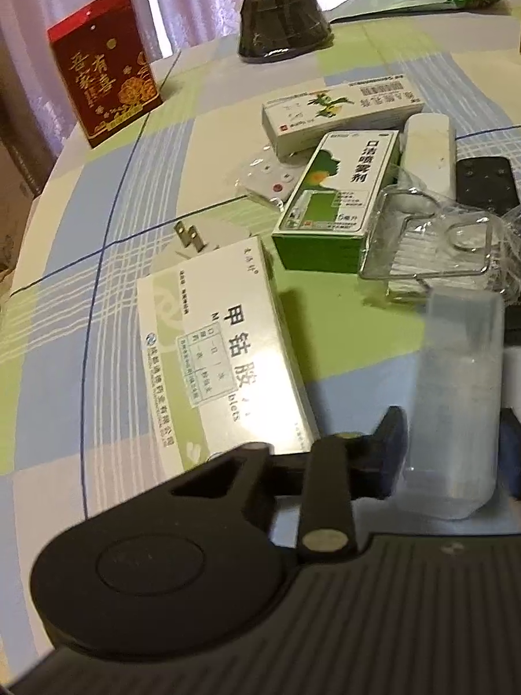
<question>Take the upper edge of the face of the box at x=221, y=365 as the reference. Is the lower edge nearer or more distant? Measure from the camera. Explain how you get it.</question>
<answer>Normal (right, down, forward): x=-0.28, y=-0.31, z=-0.91
Result: Nearer.</answer>
